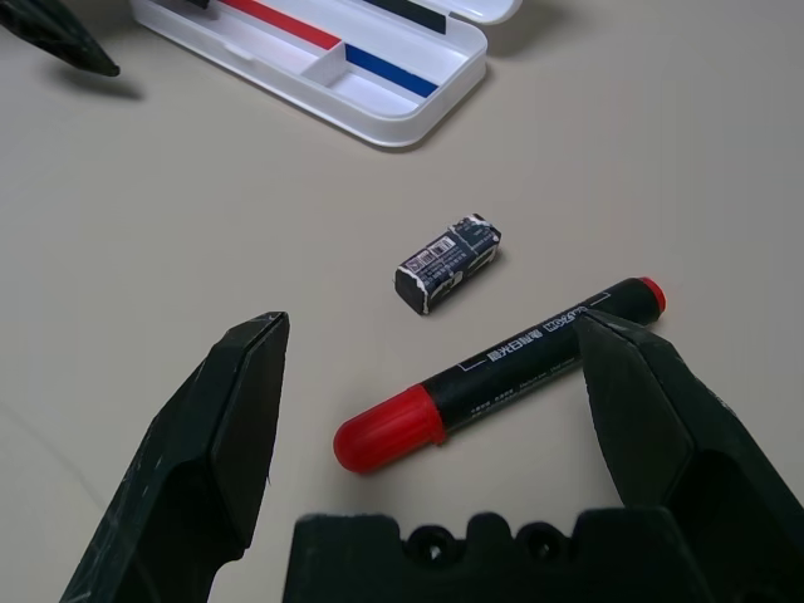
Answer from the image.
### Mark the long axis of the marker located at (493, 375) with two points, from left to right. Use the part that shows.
(340, 464) and (654, 280)

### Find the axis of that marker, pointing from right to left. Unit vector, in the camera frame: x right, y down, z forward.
[-0.86, 0.45, -0.23]

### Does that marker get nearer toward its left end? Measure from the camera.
Yep.

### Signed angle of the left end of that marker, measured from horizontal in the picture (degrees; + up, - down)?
-30

